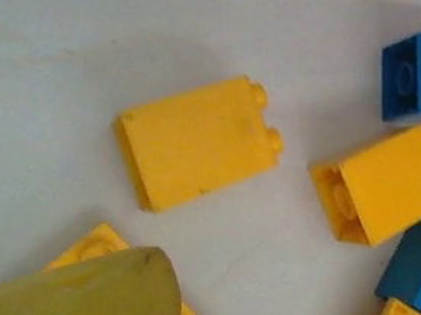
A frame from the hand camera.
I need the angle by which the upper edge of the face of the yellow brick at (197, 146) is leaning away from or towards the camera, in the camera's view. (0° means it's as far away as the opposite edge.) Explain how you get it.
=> Normal (right, down, forward): x=0.19, y=-0.04, z=-0.98
Result: away by 3 degrees
